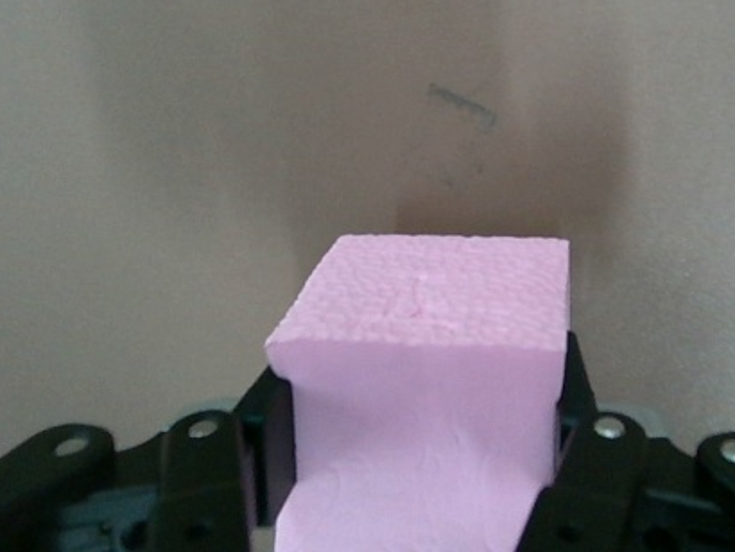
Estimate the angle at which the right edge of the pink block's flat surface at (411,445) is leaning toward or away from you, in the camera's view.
12° toward

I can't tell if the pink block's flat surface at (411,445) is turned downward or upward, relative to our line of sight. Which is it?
down

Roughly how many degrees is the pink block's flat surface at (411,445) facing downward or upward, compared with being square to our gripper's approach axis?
7° down

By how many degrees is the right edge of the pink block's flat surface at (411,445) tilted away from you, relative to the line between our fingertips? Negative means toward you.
-5

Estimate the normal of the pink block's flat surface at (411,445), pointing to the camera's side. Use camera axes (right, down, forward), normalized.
[-0.23, 0.41, -0.88]

